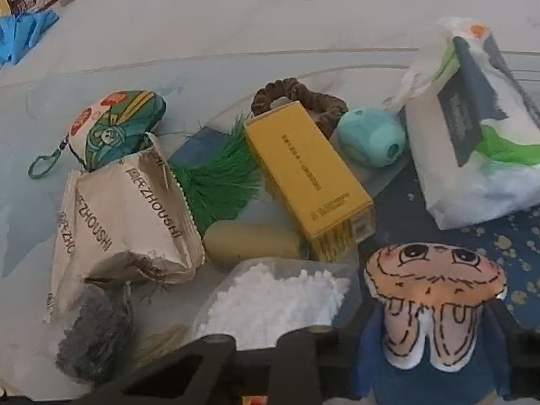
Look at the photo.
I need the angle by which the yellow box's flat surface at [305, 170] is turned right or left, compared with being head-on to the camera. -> 12 deg left
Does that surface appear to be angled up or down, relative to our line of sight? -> up
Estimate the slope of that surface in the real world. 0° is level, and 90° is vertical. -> 11 deg
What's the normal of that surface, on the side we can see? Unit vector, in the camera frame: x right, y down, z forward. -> (-0.25, -0.50, -0.83)
